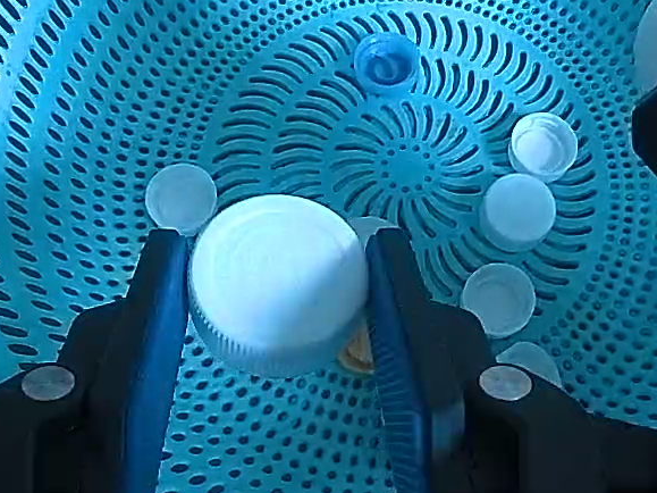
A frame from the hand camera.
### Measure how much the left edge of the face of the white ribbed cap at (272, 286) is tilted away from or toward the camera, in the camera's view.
2 degrees toward

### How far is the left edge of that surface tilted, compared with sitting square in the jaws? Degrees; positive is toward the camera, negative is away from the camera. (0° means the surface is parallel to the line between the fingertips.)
0

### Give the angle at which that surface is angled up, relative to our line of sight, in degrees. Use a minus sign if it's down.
20

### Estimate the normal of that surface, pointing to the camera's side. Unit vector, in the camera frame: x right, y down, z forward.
[0.09, -0.40, -0.91]

